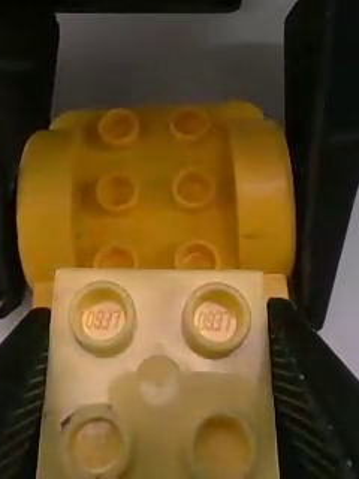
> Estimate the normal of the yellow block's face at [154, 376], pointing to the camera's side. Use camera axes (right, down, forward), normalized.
[0.00, -0.29, -0.96]
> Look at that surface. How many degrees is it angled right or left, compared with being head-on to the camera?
Left by 2°
